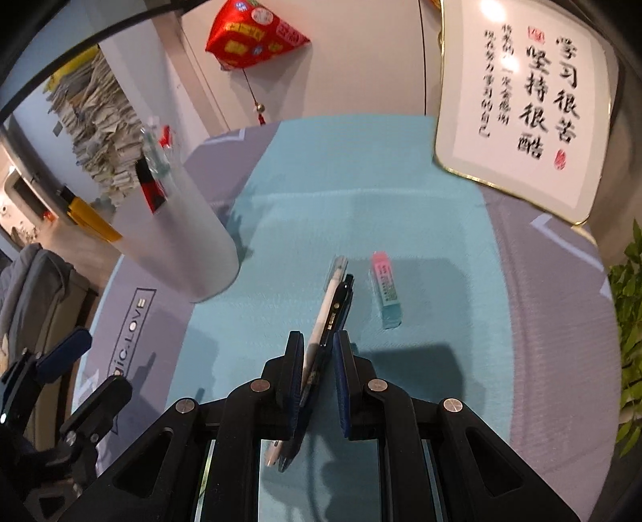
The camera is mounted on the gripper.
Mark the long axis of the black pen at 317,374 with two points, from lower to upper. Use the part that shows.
283,472 and 348,273

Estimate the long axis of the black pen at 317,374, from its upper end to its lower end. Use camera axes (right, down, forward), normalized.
[-0.30, 0.84, -0.45]

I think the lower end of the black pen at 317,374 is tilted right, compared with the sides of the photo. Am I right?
nope

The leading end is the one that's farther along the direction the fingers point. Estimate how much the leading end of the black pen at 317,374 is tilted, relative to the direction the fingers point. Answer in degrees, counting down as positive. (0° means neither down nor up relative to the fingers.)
-51

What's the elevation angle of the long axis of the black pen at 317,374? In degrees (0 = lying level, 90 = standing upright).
2°

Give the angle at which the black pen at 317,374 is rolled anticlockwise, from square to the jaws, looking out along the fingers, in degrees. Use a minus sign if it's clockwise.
-22

